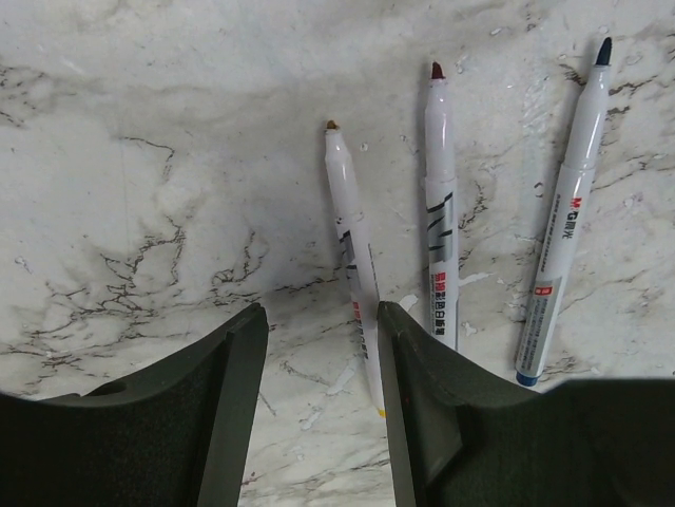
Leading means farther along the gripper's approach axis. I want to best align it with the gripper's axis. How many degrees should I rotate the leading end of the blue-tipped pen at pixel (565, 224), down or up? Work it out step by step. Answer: Ends: upper (610, 38); lower (525, 386)
Axis, lower to upper (right, down, forward): [-0.06, -0.86, -0.50]
Fingers: [0.00, -0.76, 0.65]
Result: Turn it 71° down.
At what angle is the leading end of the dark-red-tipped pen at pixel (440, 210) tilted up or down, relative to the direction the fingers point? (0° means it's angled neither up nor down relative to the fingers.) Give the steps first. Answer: Ends: upper (436, 62); lower (443, 349)
Axis, lower to upper (right, down, forward): [-0.14, -0.86, -0.49]
Fingers: [0.00, -0.76, 0.65]
Result: 70° up.
